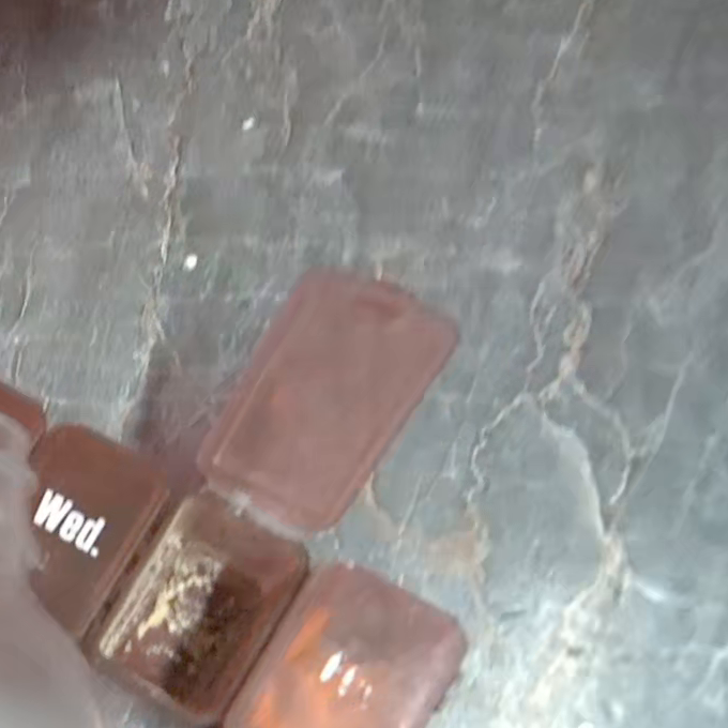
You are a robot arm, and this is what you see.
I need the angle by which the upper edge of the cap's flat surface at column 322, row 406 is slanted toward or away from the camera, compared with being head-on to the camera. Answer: away from the camera by 1 deg
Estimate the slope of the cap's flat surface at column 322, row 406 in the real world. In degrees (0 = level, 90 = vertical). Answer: 31 deg
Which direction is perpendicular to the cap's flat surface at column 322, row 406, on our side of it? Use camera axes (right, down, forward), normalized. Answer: [0.03, -0.07, -1.00]
